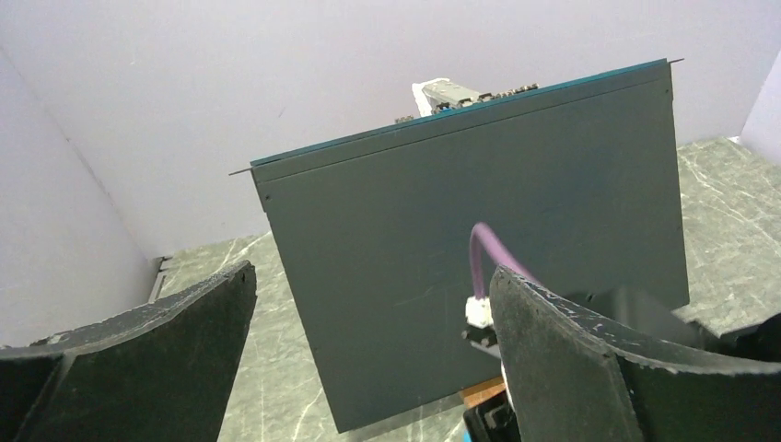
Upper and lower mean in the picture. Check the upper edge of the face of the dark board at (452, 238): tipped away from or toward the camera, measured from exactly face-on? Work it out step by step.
Normal (right, down, forward): x=0.20, y=0.17, z=-0.96
Result: Toward the camera
